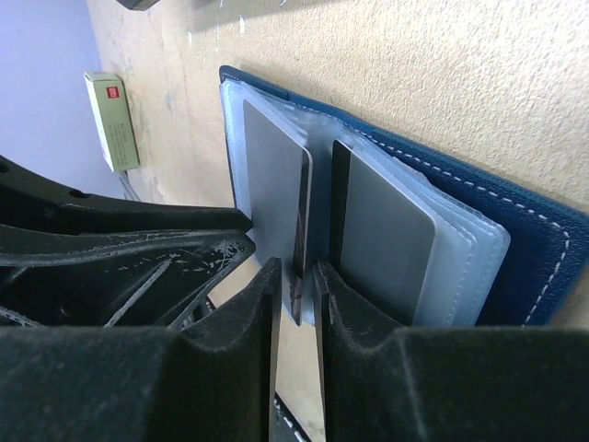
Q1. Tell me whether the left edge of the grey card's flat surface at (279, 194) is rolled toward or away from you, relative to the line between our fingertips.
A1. Away from me.

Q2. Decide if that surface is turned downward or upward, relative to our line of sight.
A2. Downward.

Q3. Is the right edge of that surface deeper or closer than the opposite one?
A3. Closer.

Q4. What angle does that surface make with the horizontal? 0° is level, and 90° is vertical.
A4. 6°.

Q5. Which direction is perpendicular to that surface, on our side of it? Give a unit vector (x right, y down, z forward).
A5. x=-0.89, y=0.23, z=-0.39

